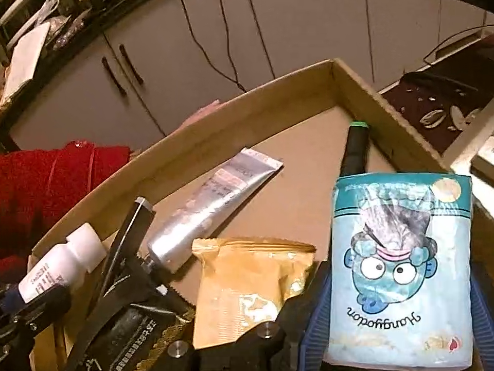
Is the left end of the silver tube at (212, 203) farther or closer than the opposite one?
closer
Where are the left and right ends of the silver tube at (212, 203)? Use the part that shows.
(156, 262) and (272, 149)
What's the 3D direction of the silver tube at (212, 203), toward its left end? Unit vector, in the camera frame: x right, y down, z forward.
[-0.67, 0.61, -0.42]
